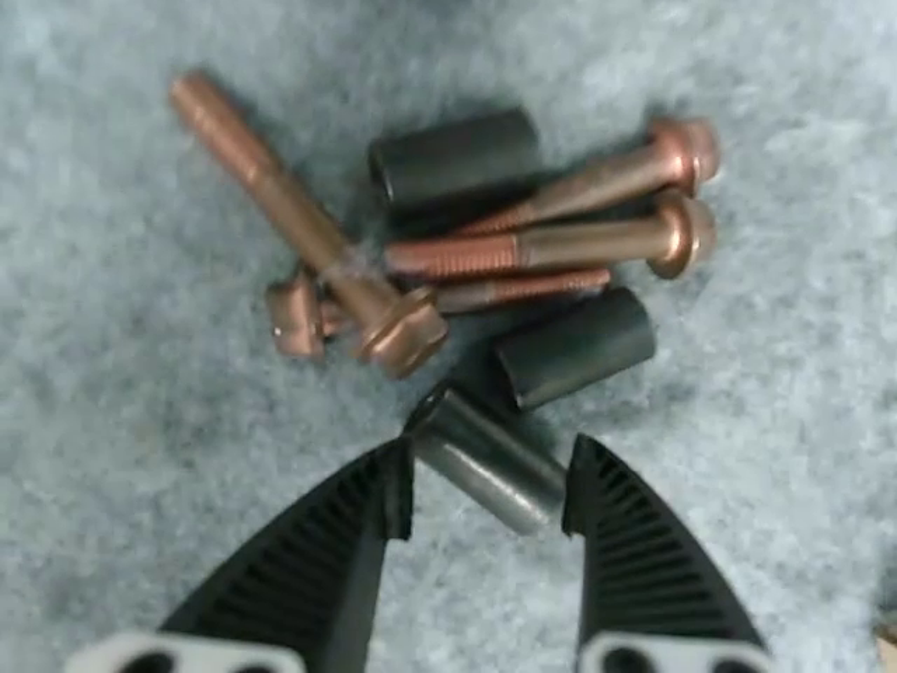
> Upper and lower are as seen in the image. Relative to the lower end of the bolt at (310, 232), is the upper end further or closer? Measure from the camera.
Further.
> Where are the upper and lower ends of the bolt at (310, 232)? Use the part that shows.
(175, 81) and (425, 360)
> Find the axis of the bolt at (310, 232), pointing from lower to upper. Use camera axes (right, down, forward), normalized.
[-0.66, -0.72, 0.21]
